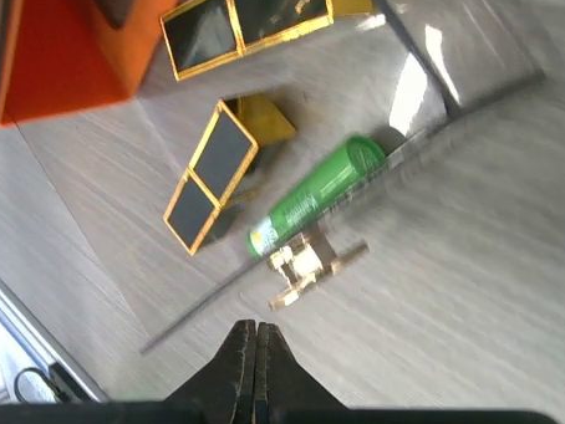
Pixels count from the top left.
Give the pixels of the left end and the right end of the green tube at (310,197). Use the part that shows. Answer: (248,249) and (376,142)
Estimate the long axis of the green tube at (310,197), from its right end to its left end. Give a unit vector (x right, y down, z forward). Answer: x=-0.58, y=0.50, z=0.64
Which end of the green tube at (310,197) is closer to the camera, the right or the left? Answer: Right
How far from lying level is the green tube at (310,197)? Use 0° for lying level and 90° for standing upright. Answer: 4 degrees
